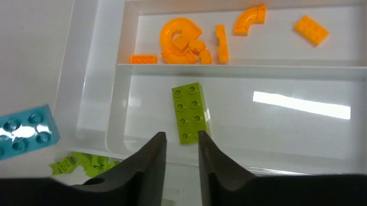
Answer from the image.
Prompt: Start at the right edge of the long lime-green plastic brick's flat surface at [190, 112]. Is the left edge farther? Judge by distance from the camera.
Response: yes

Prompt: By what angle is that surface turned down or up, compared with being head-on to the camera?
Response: up by 7 deg

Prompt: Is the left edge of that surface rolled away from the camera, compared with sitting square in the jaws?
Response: yes

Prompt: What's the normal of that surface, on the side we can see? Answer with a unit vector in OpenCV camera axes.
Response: [-0.26, -0.15, -0.95]

